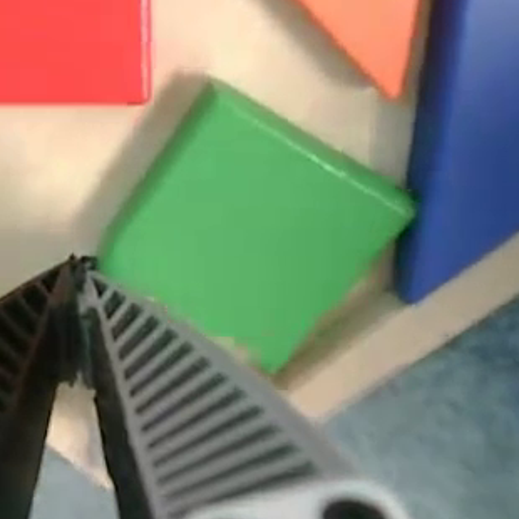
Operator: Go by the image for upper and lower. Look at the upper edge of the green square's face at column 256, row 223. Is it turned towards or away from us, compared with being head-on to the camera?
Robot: Towards
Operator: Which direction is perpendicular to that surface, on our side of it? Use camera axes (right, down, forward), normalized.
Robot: [0.09, 0.53, -0.85]
